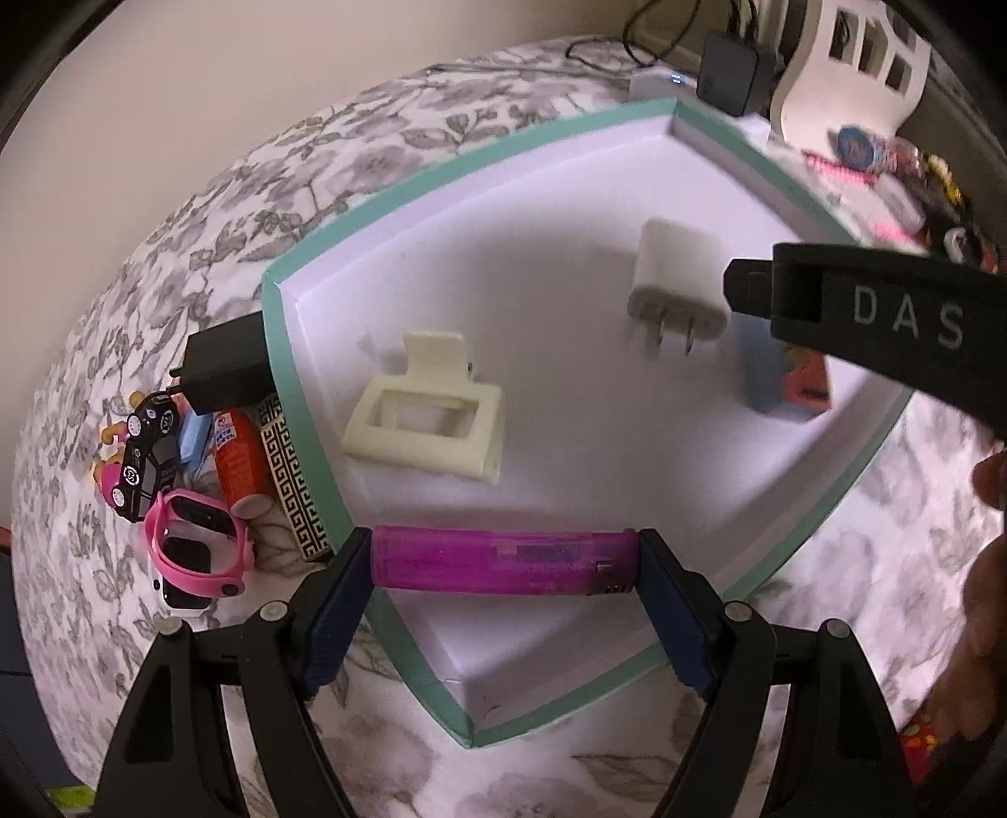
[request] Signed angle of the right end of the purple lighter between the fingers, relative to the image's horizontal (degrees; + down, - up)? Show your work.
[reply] Ends: right x=639, y=563; left x=367, y=555
Result: 2
